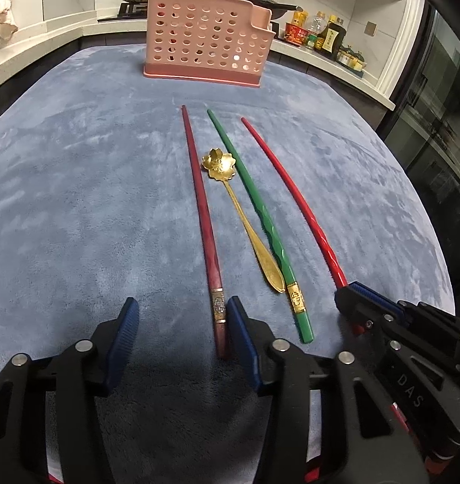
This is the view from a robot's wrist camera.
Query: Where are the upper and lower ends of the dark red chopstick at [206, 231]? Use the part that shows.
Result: [183, 105] and [224, 358]
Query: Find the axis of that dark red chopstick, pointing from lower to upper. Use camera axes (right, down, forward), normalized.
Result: (-0.18, -0.88, 0.44)
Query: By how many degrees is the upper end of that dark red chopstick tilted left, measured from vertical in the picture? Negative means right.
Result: 9
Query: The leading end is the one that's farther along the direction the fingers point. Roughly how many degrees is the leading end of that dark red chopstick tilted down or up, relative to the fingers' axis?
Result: 46 deg up.
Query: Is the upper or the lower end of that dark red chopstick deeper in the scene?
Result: Upper.
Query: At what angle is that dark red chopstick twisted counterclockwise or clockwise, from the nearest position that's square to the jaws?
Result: 7 deg counterclockwise.
